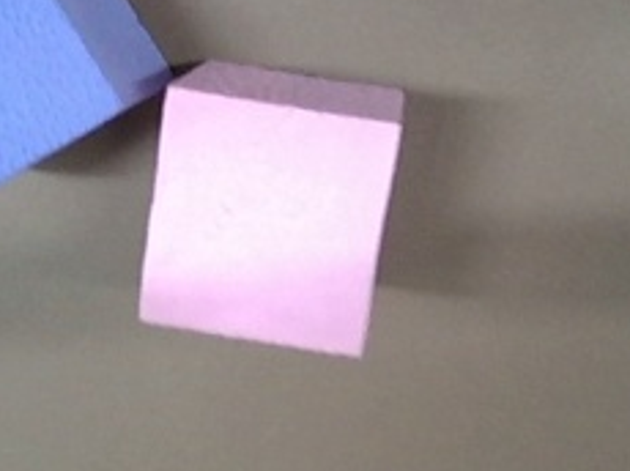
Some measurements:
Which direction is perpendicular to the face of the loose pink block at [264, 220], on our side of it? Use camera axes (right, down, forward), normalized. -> [-0.10, 0.28, -0.95]
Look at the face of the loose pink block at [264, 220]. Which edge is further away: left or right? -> Left
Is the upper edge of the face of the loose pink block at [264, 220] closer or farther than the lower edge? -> Closer
